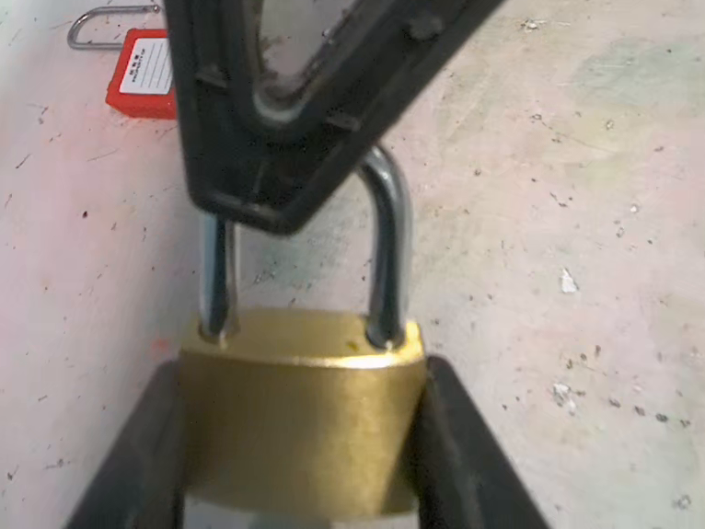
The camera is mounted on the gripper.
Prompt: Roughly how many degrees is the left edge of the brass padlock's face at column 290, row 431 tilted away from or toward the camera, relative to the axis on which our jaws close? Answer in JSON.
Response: {"direction": "away", "degrees": 8}

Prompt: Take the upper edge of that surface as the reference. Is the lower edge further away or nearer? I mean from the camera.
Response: Further away.

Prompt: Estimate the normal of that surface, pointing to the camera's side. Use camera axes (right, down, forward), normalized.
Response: (-0.05, 0.43, -0.90)

